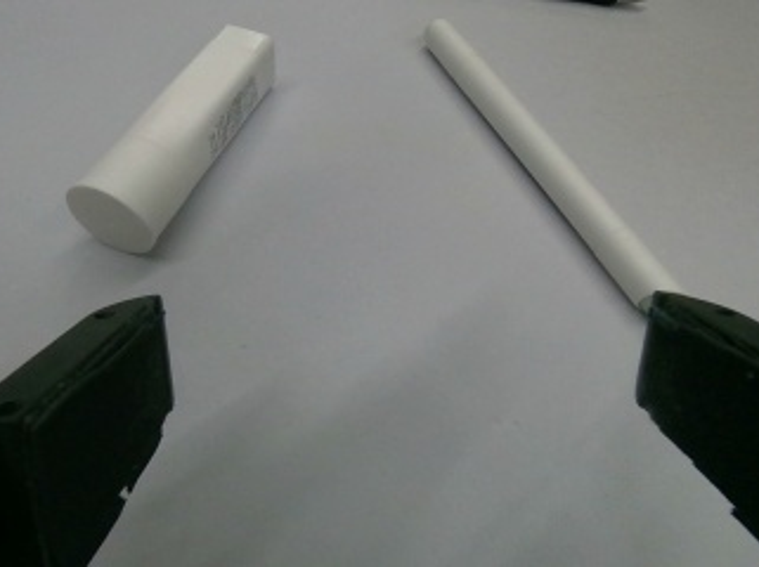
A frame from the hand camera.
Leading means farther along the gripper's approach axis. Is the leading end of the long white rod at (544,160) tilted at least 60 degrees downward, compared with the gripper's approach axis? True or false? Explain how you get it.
Ends: upper (430,23); lower (661,301)
Axis, lower to upper (right, down, forward): (-0.41, -0.79, 0.45)
Fingers: (-0.05, -0.30, 0.95)
Result: False
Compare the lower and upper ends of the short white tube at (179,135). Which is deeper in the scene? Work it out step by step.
Ends: upper (266,34); lower (94,236)
Axis, lower to upper (right, down, forward): (0.27, -0.76, 0.59)
Result: The upper end
